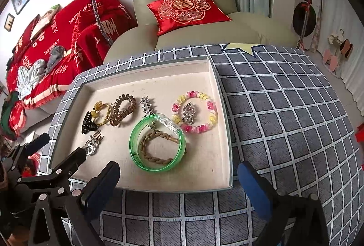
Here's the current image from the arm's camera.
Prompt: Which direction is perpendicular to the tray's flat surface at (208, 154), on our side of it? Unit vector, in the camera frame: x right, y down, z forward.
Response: x=-0.14, y=-0.51, z=-0.85

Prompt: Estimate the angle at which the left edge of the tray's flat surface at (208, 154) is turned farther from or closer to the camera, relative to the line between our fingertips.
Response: farther by 10°

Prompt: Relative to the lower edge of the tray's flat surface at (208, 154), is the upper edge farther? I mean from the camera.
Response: yes

